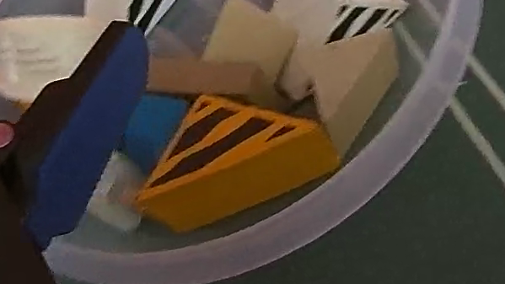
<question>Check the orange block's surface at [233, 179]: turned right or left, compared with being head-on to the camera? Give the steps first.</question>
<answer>Normal (right, down, forward): x=0.28, y=0.78, z=-0.57
Result: right</answer>
